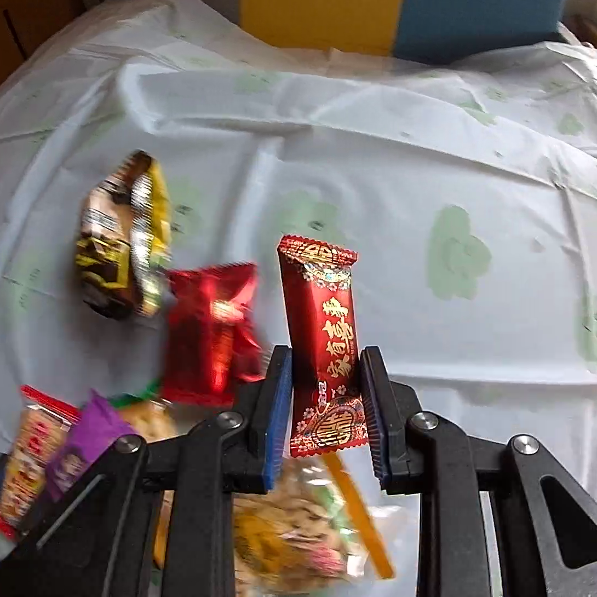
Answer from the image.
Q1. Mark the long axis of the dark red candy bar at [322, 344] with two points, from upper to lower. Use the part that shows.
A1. [311, 233] and [334, 455]

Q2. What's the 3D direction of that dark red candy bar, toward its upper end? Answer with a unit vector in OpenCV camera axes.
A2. [-0.09, -0.98, 0.17]

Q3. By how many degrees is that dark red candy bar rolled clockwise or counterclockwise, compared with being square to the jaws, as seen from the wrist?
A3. CCW by 7°

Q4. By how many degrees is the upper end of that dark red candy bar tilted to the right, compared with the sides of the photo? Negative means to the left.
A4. -6

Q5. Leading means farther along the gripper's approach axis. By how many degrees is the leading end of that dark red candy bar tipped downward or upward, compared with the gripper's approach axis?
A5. up by 61°

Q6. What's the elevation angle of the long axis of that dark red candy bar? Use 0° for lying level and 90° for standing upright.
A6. 10°

